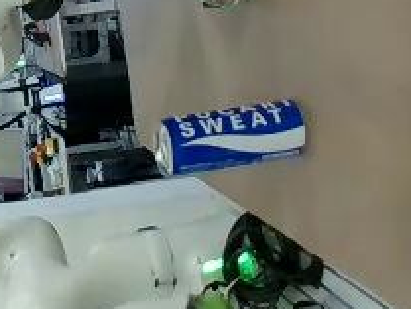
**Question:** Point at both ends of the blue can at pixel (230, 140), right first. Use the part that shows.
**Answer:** (304, 124) and (155, 155)

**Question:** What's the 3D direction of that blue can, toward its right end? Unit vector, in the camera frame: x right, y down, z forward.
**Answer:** x=0.96, y=-0.19, z=0.19

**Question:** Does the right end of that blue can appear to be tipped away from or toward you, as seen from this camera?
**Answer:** away

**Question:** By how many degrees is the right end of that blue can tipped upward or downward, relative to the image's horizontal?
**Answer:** 12 degrees up

